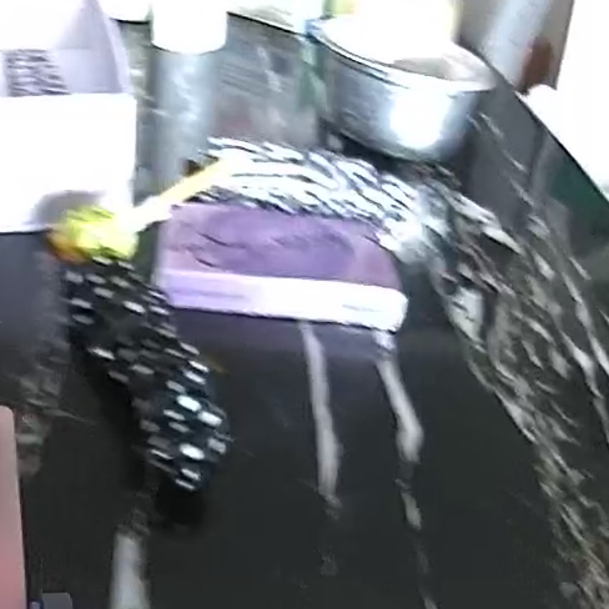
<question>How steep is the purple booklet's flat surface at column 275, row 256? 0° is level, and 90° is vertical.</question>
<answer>1°</answer>
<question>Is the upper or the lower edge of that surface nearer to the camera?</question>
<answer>Lower</answer>
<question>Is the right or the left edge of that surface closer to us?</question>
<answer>Left</answer>
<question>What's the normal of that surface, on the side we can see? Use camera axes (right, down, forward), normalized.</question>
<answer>(0.19, -0.78, -0.60)</answer>
